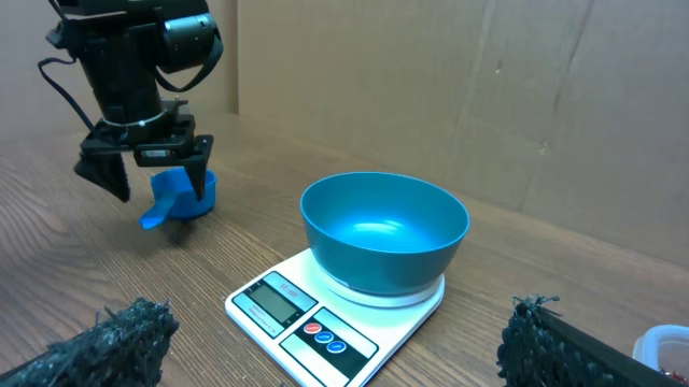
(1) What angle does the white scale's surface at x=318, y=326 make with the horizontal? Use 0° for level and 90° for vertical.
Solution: 6 deg
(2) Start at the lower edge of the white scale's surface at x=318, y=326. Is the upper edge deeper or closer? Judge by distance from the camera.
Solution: Deeper
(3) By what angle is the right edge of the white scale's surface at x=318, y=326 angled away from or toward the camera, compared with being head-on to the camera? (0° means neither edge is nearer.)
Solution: 3 deg toward the camera
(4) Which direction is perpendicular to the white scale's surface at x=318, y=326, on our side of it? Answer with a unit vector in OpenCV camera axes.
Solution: [0.01, -0.87, -0.49]
